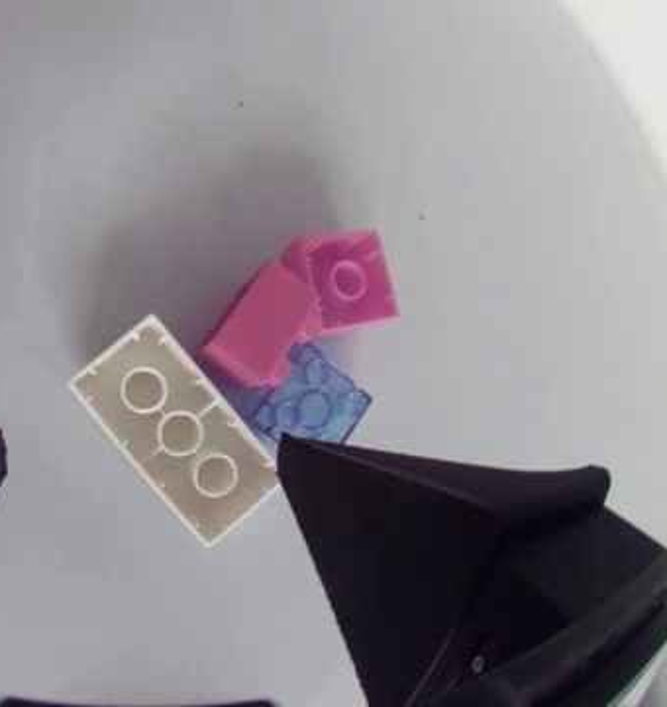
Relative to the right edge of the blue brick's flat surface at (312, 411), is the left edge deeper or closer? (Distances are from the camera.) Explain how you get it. Normal (right, down, forward): (0.46, -0.06, -0.89)
Result: Closer.
